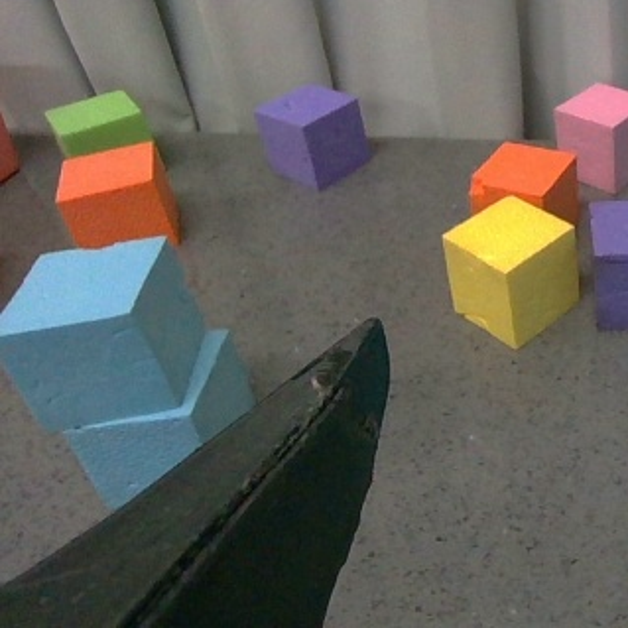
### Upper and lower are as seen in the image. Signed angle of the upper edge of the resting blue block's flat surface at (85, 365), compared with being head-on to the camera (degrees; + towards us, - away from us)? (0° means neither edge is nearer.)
46

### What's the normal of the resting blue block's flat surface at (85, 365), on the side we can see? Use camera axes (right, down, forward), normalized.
[-0.05, 0.67, -0.74]

